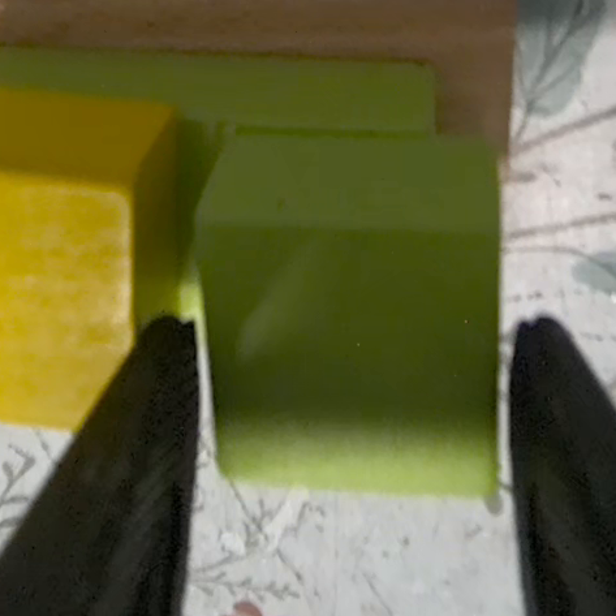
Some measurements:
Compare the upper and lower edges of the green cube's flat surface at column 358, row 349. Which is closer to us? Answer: upper
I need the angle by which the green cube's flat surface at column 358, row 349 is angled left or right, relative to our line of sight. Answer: left by 4 degrees
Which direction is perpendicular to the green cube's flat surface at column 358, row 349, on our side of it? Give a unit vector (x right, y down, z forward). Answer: x=-0.10, y=0.61, z=-0.79
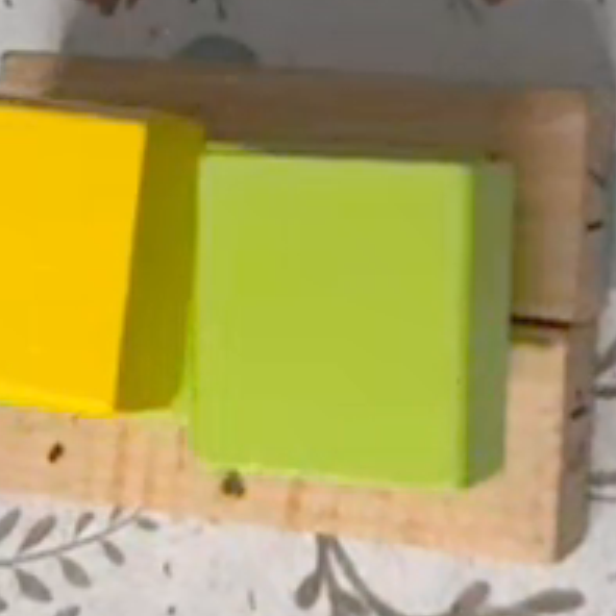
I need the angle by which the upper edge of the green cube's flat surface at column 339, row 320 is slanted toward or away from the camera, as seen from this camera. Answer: toward by 3 degrees
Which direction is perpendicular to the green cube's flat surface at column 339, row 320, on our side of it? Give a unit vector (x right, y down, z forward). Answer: x=-0.37, y=0.04, z=-0.93
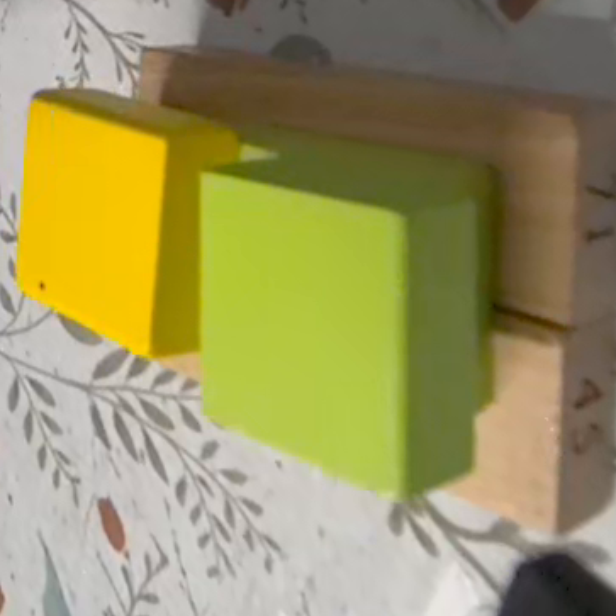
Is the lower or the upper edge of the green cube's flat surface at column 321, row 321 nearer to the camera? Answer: upper
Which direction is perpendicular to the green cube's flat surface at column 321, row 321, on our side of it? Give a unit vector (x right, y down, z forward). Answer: x=-0.61, y=0.17, z=-0.78
